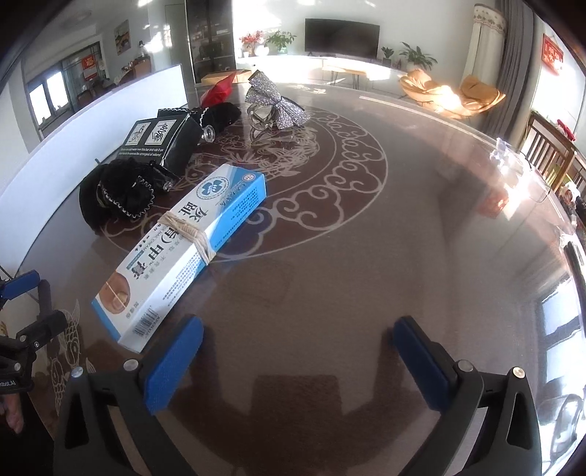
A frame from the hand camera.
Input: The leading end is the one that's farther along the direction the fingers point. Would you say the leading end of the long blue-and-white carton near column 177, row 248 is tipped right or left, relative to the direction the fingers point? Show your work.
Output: Ends: upper column 258, row 168; lower column 110, row 337
Axis, lower to upper (right, down, forward): (0.49, -0.69, 0.53)
Fingers: (0.01, -0.20, 0.98)
Result: right
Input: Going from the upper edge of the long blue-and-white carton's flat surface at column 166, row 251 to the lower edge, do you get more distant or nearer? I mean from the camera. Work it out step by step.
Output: Normal (right, down, forward): (-0.03, -0.63, -0.78)
Result: nearer
